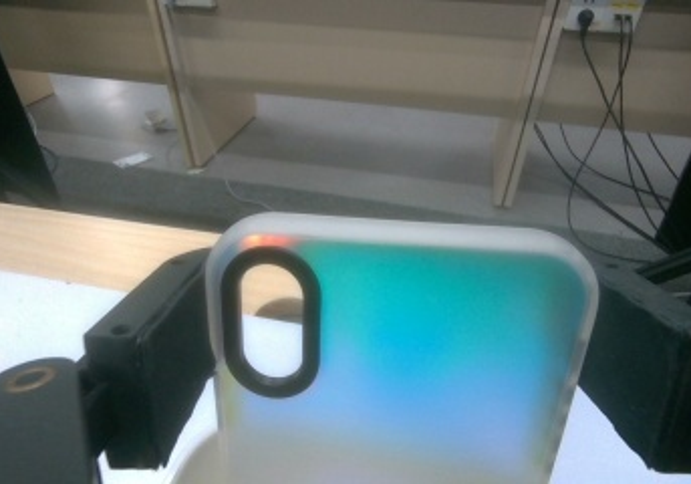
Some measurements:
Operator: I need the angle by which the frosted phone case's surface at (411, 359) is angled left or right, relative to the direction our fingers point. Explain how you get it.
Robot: Normal (right, down, forward): [-0.04, 0.35, -0.94]
Fingers: [0.00, -0.31, 0.95]
Result: 2 degrees left
